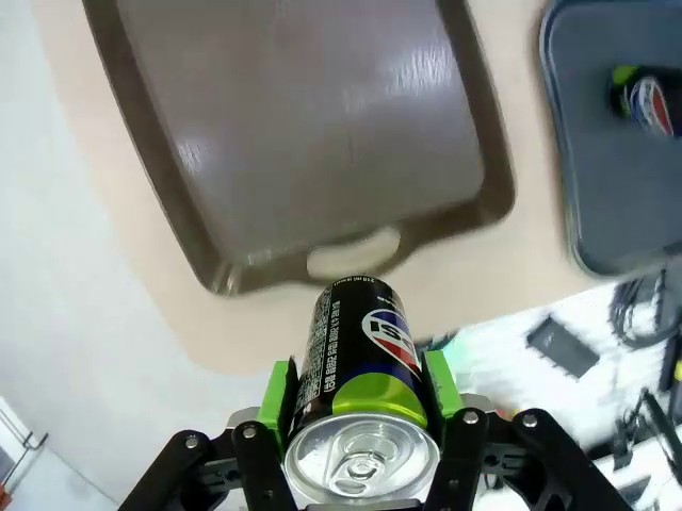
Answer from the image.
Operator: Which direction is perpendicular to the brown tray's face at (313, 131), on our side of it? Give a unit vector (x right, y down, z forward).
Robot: (-0.10, 0.45, -0.89)
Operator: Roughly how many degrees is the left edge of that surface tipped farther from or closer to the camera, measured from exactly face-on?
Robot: Farther from the camera by 10 degrees.
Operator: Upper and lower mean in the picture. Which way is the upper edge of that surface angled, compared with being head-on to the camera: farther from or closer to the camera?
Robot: Closer to the camera.
